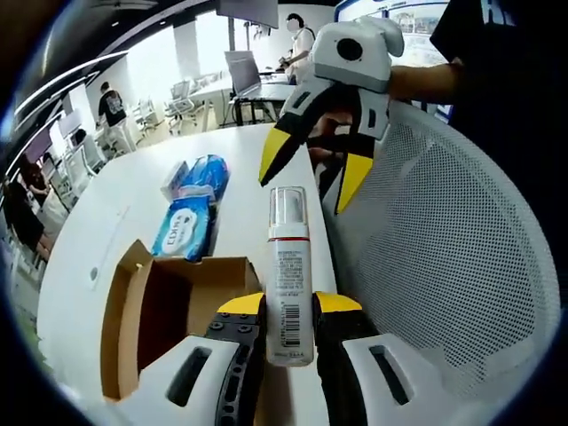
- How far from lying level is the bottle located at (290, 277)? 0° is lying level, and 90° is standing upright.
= 16°
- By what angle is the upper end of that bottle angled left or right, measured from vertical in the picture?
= 1° left
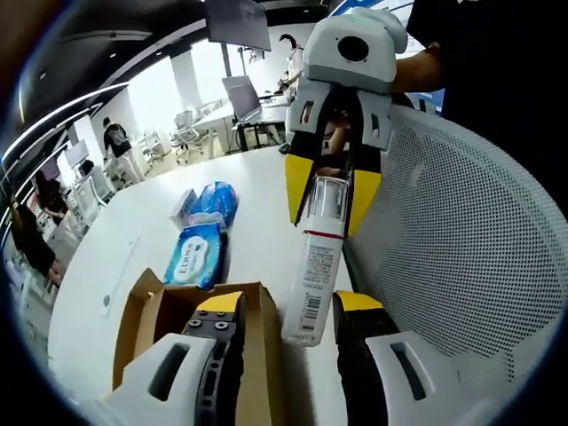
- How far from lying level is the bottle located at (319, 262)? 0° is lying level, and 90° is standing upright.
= 33°
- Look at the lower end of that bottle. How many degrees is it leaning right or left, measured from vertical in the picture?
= 12° left
